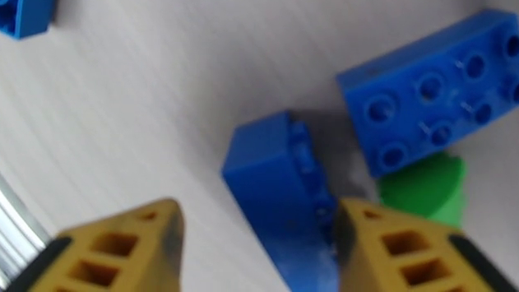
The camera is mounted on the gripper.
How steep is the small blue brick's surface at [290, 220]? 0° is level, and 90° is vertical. 3°.
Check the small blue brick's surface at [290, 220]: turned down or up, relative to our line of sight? Down.
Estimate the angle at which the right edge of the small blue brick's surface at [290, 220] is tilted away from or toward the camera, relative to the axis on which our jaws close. 4° toward the camera.
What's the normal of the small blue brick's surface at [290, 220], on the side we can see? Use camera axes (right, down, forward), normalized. x=-0.09, y=0.41, z=-0.91
